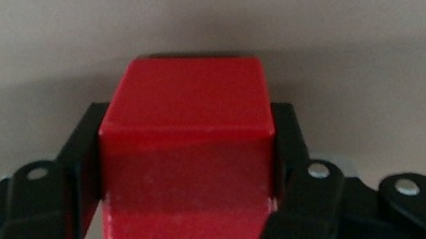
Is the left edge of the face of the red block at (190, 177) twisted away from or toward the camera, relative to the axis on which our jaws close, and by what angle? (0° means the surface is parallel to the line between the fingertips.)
1 degree away.

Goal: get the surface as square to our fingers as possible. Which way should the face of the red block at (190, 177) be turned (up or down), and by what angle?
Turn it 7 degrees up.

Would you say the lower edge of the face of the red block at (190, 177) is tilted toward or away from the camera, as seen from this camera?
Away.

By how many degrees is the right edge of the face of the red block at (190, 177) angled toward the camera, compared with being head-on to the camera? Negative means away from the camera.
4

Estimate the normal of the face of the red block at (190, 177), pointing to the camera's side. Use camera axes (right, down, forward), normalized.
(-0.02, 0.52, -0.85)

